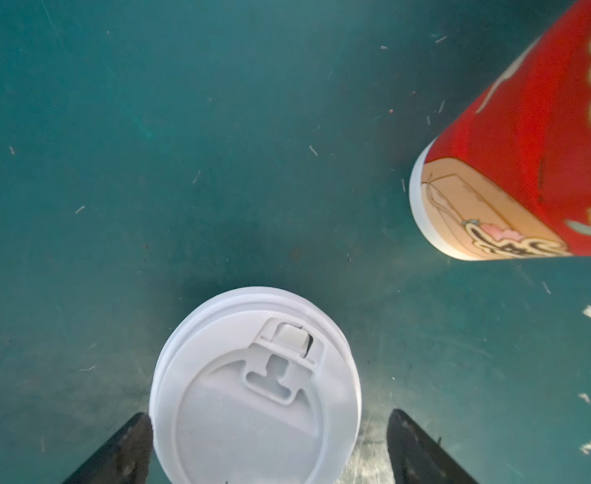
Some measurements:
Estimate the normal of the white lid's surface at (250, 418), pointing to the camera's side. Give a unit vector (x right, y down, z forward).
(0.16, -0.05, -0.99)
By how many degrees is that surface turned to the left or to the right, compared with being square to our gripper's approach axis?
4° right
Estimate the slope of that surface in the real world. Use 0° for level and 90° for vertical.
4°
